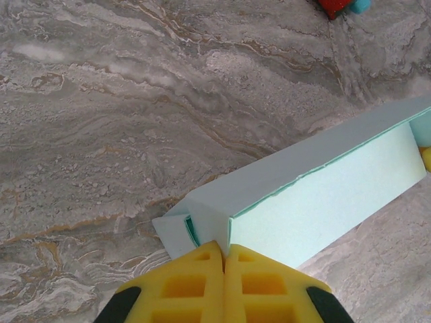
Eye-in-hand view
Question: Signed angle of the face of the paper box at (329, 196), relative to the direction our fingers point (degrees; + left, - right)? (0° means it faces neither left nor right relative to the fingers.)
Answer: -27

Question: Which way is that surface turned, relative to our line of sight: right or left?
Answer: Right

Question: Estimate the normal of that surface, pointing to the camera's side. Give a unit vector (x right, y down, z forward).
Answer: (0.39, -0.03, -0.92)

